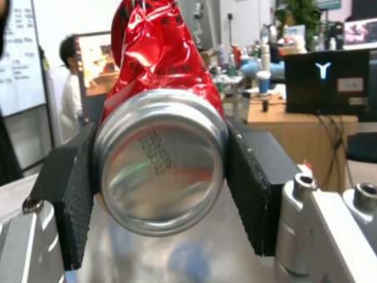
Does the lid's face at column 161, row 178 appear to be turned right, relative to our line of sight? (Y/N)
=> Y
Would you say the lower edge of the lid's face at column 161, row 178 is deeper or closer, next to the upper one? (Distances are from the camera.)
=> deeper
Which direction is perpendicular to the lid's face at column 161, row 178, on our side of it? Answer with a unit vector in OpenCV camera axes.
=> (0.21, 0.47, -0.86)
